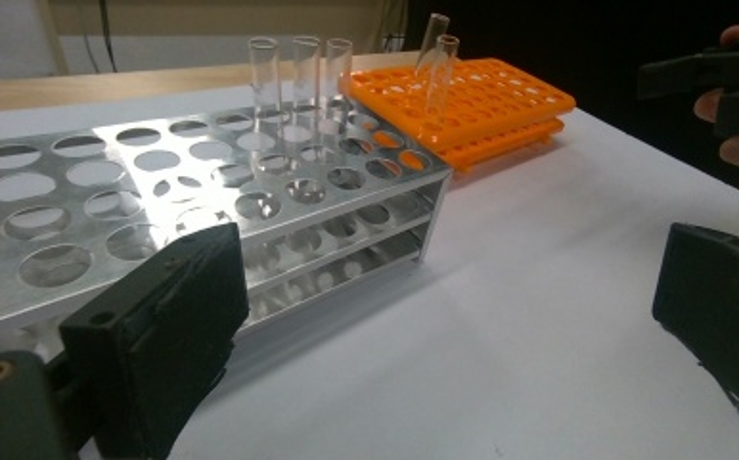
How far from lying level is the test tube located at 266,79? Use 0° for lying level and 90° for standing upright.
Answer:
85 deg.
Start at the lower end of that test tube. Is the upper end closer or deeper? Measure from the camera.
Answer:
Closer.
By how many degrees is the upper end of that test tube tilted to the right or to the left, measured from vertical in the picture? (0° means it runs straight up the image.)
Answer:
3 deg left.
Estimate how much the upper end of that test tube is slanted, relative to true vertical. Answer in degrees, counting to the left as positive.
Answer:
2
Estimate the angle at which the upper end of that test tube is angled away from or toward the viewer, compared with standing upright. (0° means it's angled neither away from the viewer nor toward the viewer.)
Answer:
4 deg toward.
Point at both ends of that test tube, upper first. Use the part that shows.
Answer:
264,37 and 268,120
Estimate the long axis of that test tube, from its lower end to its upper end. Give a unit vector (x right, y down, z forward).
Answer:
(0.12, -0.70, -0.71)
